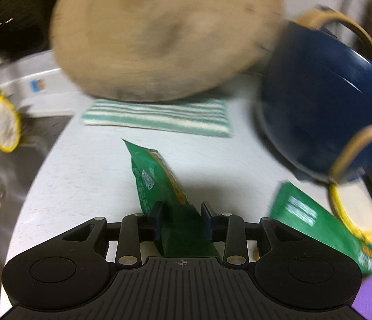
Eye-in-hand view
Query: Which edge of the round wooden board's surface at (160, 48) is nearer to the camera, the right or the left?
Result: Right
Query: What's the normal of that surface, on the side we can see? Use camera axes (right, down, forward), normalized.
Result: x=-0.14, y=0.51, z=-0.85
